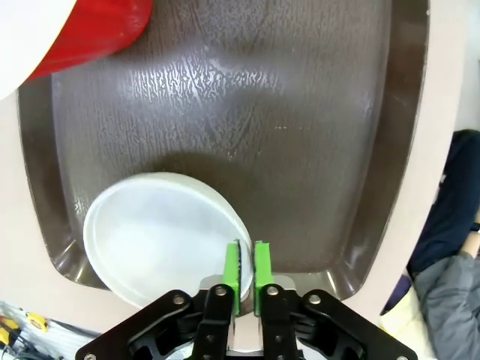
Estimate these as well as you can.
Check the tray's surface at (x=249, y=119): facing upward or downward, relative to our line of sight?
down
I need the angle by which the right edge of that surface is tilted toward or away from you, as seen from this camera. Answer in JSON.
{"direction": "away", "degrees": 3}
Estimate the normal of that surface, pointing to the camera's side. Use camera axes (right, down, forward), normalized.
(0.01, 0.40, -0.92)
